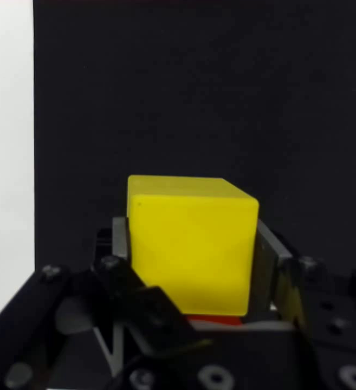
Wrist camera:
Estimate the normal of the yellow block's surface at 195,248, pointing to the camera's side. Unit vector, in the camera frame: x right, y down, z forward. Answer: (0.11, 0.20, -0.97)
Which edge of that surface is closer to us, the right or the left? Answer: left
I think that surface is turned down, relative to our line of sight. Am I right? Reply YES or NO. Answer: YES
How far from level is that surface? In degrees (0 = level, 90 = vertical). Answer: 6°
